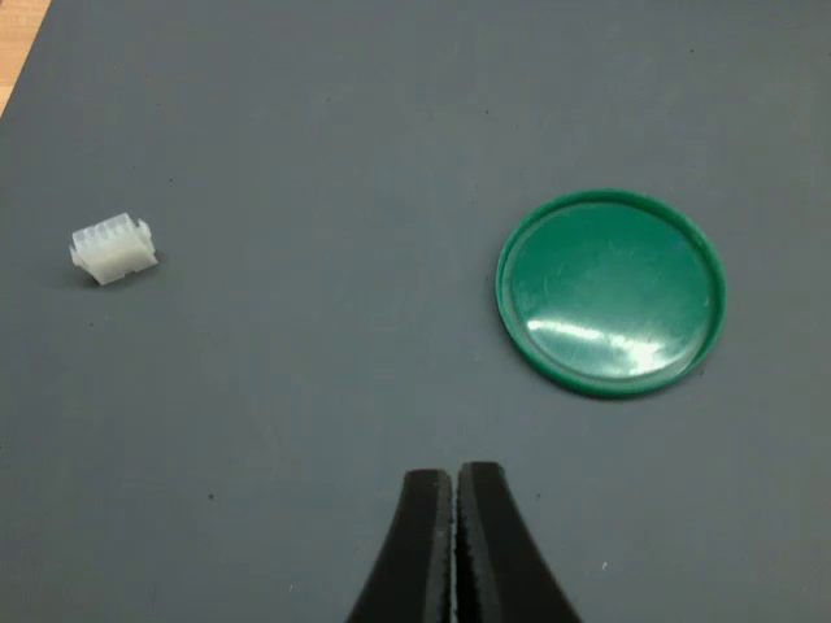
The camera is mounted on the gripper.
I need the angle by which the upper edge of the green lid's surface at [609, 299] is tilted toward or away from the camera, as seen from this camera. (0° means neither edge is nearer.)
away from the camera by 27 deg

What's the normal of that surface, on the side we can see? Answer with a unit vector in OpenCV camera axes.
(-0.11, -0.44, -0.89)

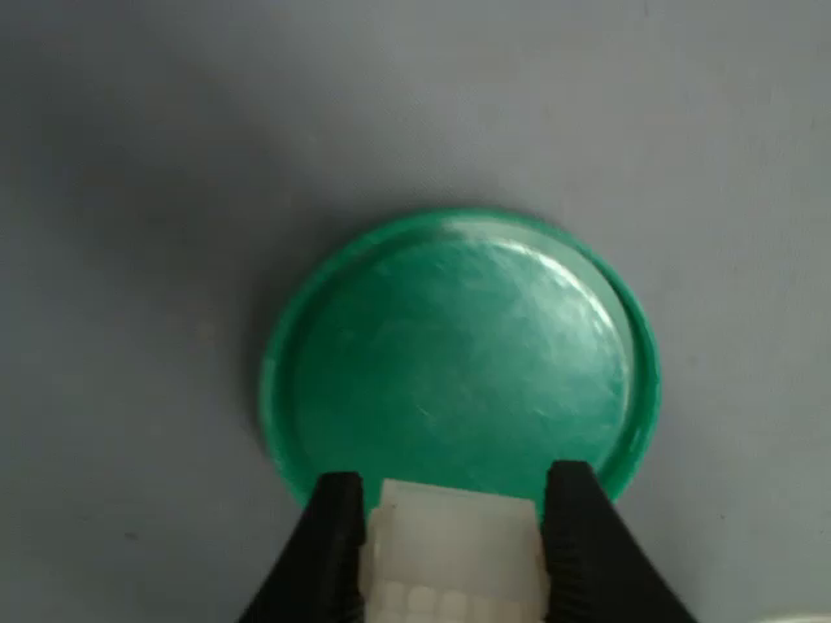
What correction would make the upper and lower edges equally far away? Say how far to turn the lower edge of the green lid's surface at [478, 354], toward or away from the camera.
turn it toward the camera by 19 deg

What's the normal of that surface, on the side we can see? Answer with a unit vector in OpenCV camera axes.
(0.02, 0.28, -0.96)

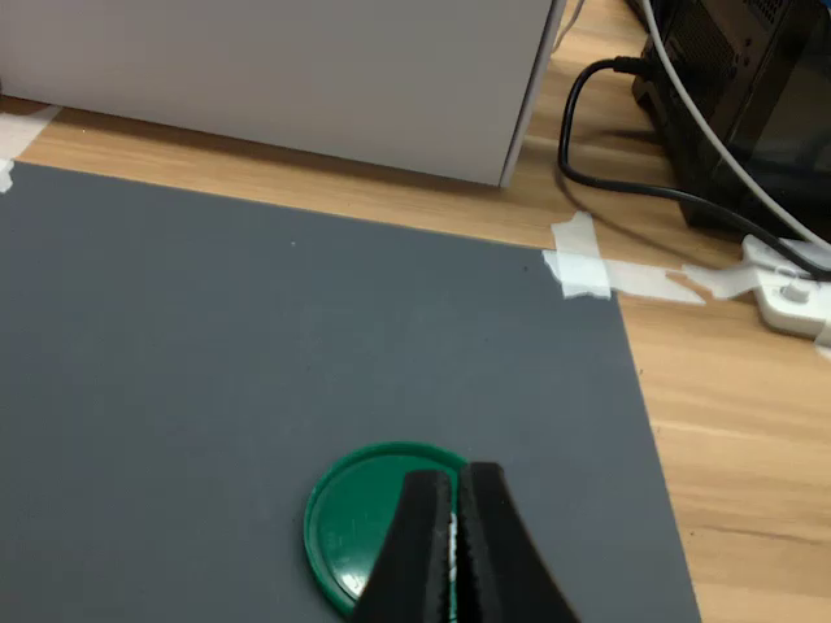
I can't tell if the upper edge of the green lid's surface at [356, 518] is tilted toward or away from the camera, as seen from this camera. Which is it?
away from the camera

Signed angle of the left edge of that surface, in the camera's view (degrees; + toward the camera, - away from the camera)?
7

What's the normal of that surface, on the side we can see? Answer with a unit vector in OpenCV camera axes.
(0.15, -0.75, -0.65)

